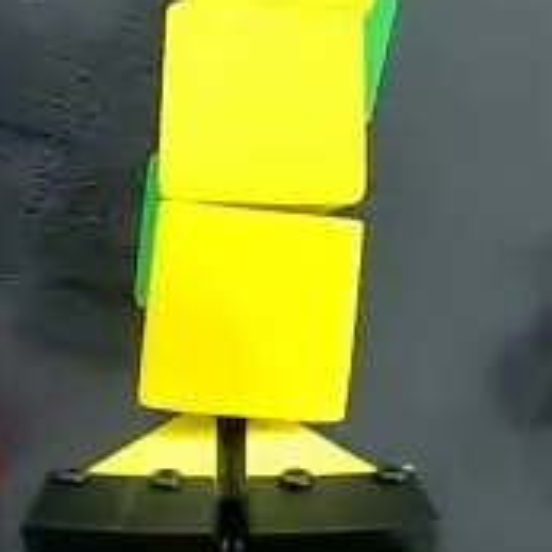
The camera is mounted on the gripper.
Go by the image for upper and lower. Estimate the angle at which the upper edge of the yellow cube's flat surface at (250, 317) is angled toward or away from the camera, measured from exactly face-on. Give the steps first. Normal (right, down, forward): [0.05, 0.10, -0.99]
Result: toward the camera by 9°
